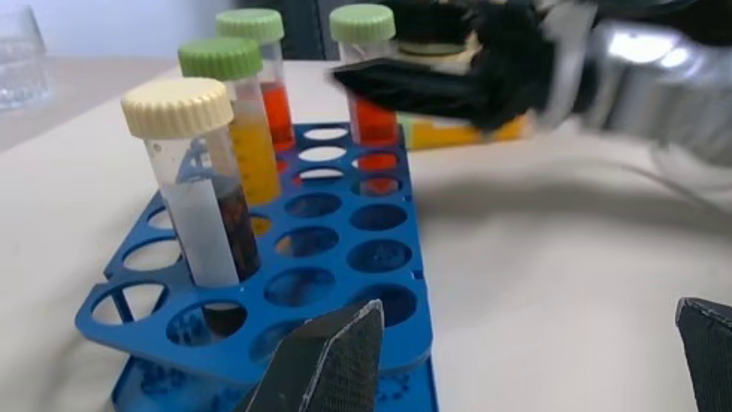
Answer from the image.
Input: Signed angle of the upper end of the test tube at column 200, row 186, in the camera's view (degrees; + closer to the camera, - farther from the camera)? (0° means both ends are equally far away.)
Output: 25
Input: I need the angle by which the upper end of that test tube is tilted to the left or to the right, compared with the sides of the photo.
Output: 19 deg left
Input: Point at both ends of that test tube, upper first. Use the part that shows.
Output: column 164, row 80 and column 234, row 284
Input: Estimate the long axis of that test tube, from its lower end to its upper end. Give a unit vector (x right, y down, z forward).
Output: [-0.13, -0.87, -0.48]
